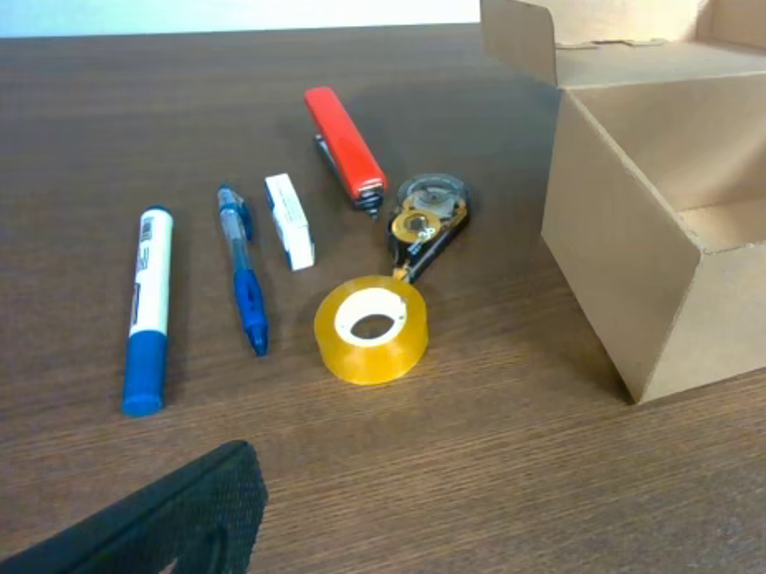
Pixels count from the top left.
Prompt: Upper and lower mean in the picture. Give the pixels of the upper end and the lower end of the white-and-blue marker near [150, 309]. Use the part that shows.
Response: [158, 206] and [141, 415]

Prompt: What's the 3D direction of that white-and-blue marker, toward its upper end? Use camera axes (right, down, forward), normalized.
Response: x=-0.20, y=-0.72, z=0.67

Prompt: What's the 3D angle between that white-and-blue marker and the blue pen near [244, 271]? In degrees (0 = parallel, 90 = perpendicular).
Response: 5 degrees

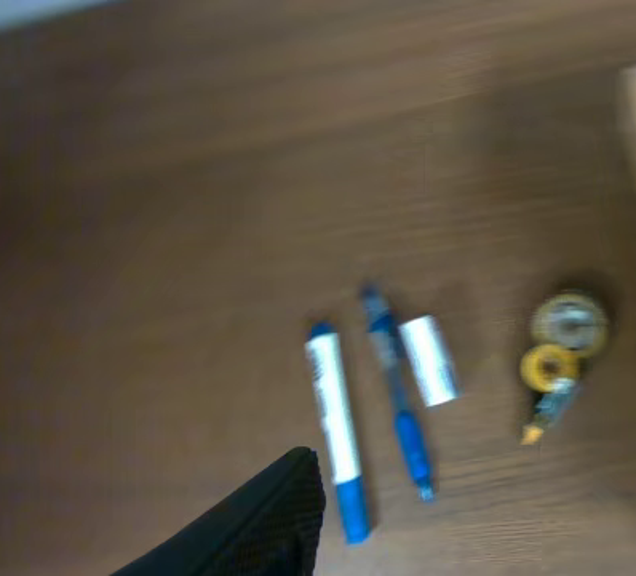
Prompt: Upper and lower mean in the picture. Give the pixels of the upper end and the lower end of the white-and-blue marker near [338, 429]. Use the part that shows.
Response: [317, 324] and [361, 542]

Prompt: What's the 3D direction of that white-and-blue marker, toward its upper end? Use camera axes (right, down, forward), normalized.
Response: x=-0.18, y=-0.96, z=0.20

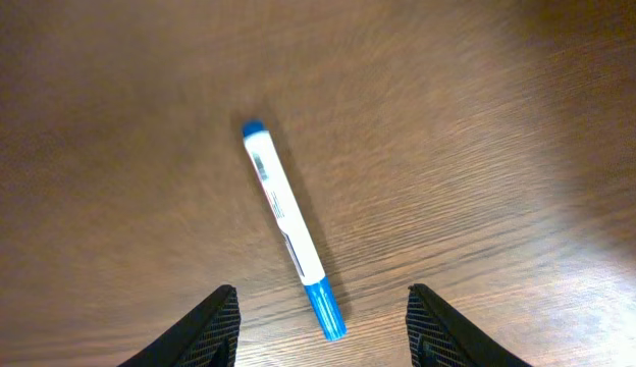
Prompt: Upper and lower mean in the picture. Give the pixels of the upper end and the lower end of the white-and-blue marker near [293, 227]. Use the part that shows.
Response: [250, 121] and [338, 339]

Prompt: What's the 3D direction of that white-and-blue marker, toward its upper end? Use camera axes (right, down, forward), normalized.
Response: x=-0.36, y=-0.93, z=-0.07

